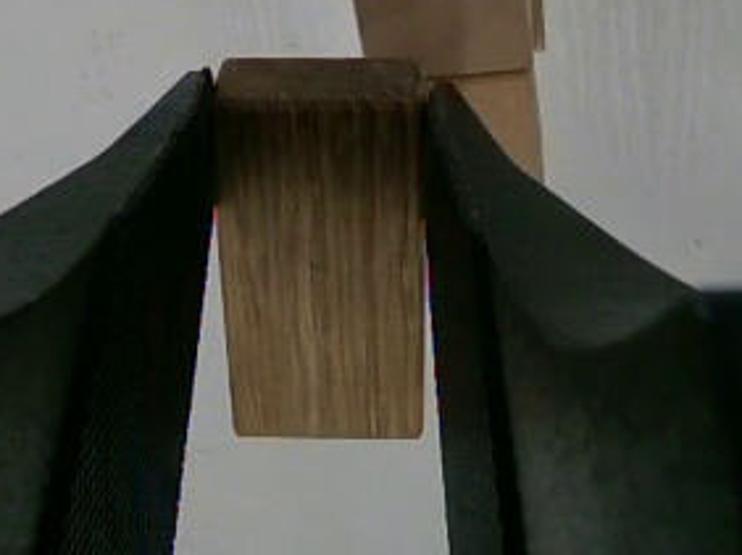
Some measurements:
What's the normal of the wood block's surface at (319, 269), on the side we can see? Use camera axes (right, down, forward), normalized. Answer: (0.01, 0.61, -0.80)
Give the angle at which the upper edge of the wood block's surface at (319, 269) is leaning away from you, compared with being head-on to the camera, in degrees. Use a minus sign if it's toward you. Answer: -37
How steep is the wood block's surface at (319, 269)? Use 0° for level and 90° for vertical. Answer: 9 degrees
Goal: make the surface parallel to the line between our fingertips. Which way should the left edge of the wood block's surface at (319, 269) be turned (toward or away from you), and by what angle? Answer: Turn it 1 degree away from me
